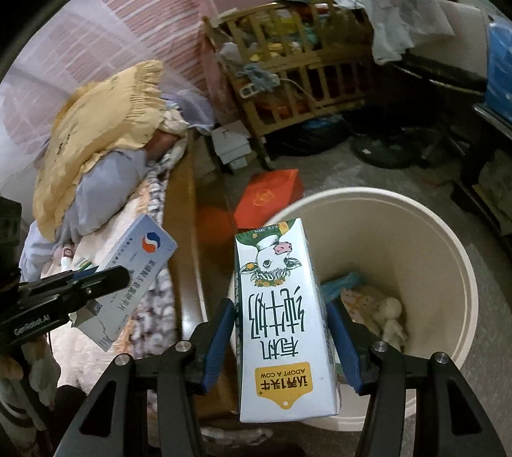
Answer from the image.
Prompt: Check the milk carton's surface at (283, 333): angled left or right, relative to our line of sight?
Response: Left

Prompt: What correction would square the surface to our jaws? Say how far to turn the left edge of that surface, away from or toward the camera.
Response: Turn it toward the camera by 13°

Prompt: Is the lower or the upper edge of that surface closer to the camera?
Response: The lower edge

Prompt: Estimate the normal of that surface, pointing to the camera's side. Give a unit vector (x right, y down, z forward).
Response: (-0.29, -0.63, -0.72)

